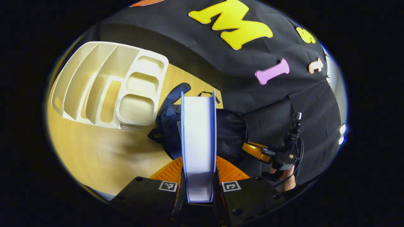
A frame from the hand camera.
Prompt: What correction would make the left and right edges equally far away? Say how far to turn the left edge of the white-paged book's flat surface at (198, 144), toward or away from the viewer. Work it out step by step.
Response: Normal (right, down, forward): [0.06, -0.10, -0.99]
Result: Turn it 1° away from the viewer.

